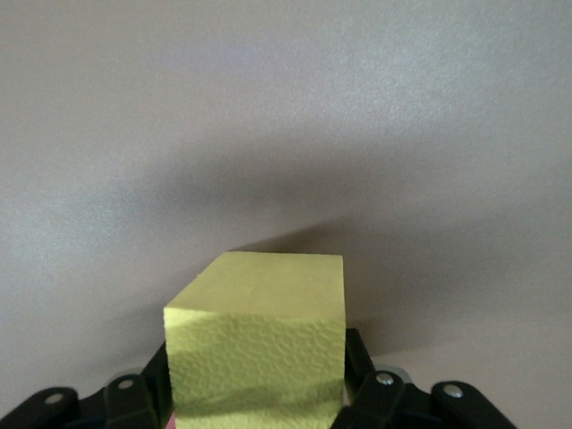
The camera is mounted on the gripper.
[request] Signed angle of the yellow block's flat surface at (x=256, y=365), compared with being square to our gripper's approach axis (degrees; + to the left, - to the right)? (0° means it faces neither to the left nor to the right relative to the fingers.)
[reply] 8
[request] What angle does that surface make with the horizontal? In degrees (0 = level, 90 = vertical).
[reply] 1 deg.
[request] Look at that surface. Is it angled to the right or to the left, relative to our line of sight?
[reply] Left.
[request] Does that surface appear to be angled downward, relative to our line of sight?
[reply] Yep.
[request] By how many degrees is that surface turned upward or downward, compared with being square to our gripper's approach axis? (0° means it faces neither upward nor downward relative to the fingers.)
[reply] Down by 7 deg.
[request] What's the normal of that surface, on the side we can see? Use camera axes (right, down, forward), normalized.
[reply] x=-0.13, y=0.24, z=-0.96
